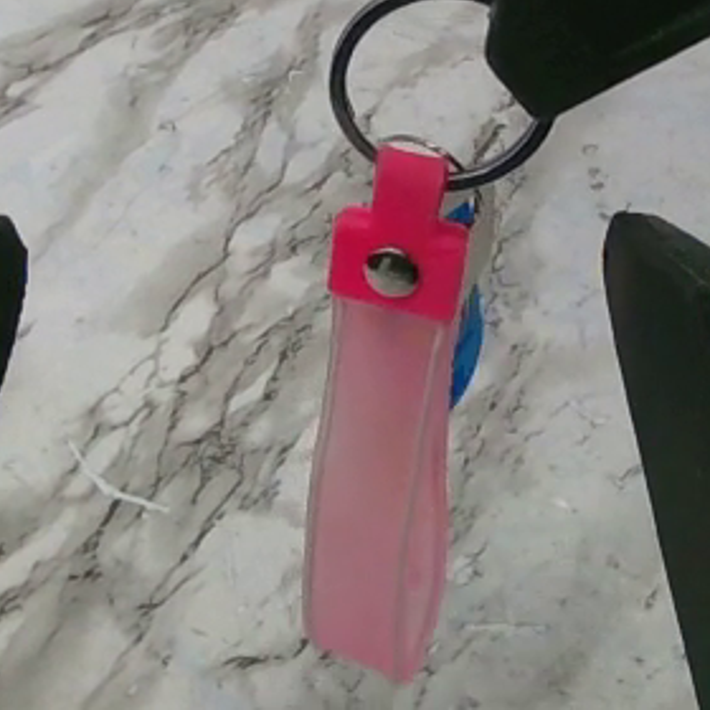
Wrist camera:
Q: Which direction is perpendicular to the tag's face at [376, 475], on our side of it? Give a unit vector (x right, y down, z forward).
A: x=-0.29, y=0.63, z=-0.72
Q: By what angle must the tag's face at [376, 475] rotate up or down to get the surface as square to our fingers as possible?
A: Turn it 23° down
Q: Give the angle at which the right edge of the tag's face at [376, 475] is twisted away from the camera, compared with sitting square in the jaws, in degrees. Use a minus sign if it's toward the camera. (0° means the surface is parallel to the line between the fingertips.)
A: -17
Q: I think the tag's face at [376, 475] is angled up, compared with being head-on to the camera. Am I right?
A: No
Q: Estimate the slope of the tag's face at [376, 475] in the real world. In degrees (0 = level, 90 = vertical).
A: 76°
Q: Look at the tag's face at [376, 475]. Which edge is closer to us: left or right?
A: Right
